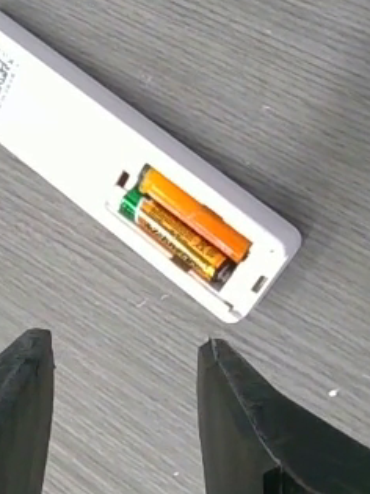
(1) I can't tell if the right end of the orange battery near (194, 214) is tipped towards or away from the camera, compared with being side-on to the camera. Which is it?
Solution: towards the camera
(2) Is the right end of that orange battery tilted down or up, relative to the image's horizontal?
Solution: down
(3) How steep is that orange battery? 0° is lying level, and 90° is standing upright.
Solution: 1°
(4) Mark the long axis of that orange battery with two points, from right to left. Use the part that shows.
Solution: (247, 254) and (140, 174)
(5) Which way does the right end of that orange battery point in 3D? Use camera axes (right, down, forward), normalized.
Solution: [0.77, 0.59, -0.23]
